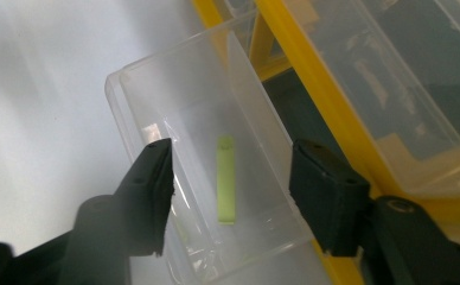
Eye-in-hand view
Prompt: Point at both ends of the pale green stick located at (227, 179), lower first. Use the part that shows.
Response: (226, 223) and (227, 135)

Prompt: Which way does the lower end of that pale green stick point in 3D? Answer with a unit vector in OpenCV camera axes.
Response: [-0.01, 0.98, -0.20]

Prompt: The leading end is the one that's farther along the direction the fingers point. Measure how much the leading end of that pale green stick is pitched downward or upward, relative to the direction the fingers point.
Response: 60 degrees up.

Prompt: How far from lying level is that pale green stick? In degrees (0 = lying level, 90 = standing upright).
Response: 2 degrees.

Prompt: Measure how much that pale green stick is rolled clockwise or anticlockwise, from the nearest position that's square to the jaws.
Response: 1 degree clockwise.

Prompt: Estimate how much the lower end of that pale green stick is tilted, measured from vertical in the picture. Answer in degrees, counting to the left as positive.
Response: 1

